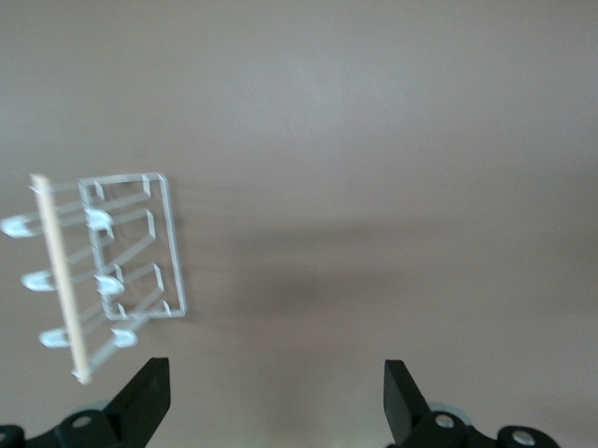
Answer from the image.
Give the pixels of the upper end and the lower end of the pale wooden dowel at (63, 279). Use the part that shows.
(40, 174) and (86, 383)
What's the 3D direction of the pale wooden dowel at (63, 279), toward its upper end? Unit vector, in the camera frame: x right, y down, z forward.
x=-0.08, y=-0.98, z=-0.19
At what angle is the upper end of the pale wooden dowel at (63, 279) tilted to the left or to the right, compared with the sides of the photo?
left by 13 deg
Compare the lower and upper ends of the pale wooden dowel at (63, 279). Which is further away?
lower
